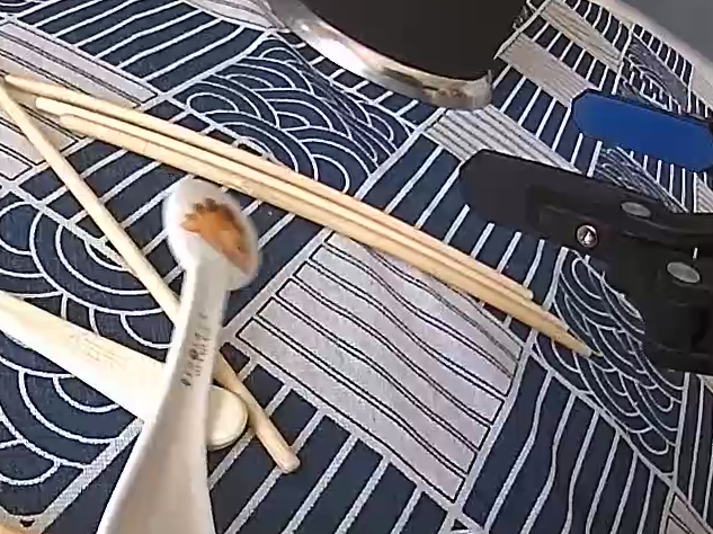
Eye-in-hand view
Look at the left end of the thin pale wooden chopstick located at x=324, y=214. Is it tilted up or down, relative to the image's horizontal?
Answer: up
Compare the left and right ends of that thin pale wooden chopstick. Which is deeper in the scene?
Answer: right
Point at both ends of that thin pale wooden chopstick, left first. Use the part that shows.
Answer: x=43, y=111 and x=587, y=350
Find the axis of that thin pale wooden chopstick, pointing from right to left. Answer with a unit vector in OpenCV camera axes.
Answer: (-0.90, -0.39, -0.20)
